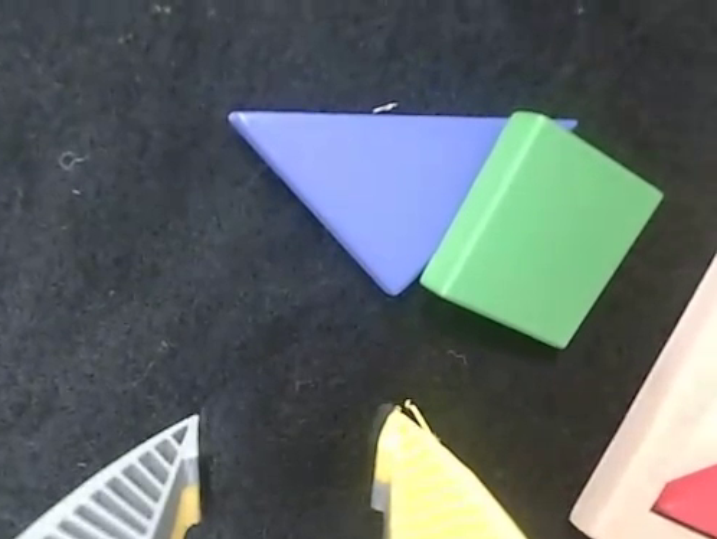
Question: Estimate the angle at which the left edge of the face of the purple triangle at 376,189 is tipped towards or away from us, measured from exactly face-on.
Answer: 8° towards

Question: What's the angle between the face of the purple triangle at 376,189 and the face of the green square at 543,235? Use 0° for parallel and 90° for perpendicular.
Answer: 9°

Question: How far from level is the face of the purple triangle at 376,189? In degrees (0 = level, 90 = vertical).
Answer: 3°

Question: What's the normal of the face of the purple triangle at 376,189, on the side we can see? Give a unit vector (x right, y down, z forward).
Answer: (0.12, 0.13, -0.98)

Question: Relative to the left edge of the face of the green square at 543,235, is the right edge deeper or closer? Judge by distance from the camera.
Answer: Deeper

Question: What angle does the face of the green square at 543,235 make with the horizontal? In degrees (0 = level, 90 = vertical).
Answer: 7°

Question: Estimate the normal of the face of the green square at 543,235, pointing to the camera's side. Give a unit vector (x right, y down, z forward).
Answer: (0.26, 0.19, -0.95)

